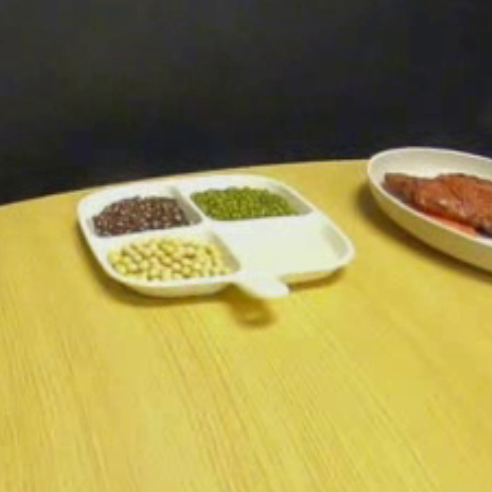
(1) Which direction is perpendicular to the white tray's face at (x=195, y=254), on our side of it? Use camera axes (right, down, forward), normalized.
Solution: x=-0.03, y=-0.86, z=-0.51
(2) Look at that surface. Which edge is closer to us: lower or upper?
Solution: Lower
